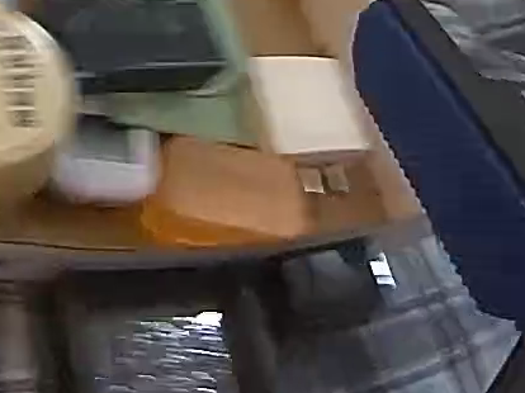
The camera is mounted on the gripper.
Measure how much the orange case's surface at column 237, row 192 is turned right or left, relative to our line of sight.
right by 30 degrees
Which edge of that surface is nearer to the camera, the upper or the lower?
the lower edge
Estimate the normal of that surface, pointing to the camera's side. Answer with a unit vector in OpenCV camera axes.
(0.47, -0.46, -0.75)
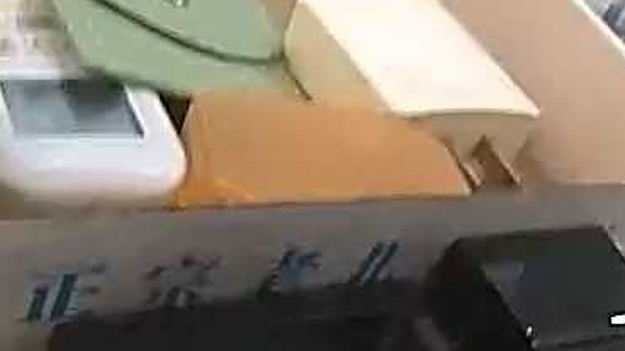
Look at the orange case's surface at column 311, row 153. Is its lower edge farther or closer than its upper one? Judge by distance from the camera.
closer
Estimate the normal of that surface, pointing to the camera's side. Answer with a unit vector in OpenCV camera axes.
(0.31, -0.76, -0.57)
